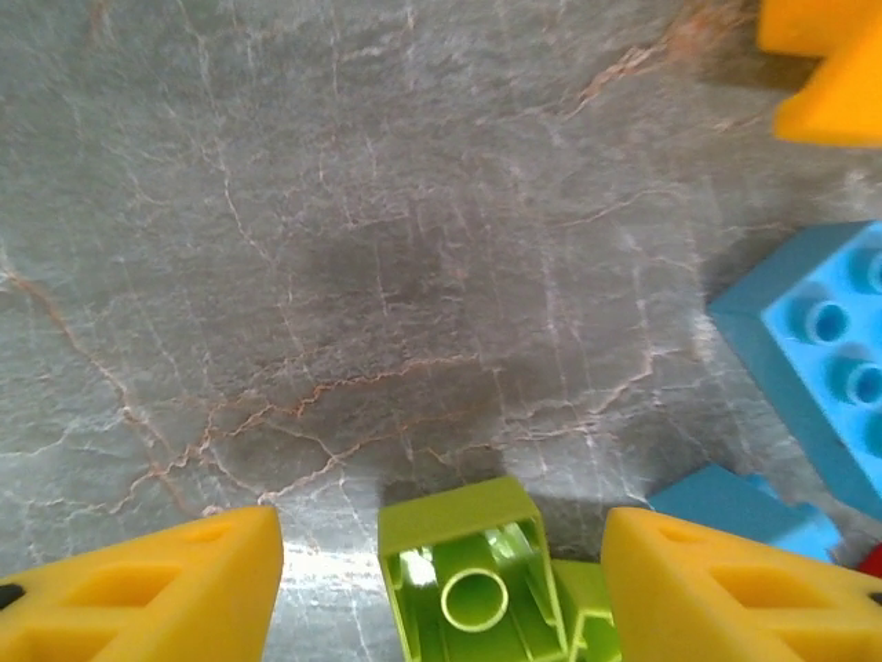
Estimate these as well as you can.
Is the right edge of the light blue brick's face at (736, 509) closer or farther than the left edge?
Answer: closer
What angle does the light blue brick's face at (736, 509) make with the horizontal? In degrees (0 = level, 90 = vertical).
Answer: 89°
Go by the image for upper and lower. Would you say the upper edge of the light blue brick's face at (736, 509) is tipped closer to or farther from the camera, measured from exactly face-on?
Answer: farther
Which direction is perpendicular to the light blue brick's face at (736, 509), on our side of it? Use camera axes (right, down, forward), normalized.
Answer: (-0.46, -0.87, -0.15)
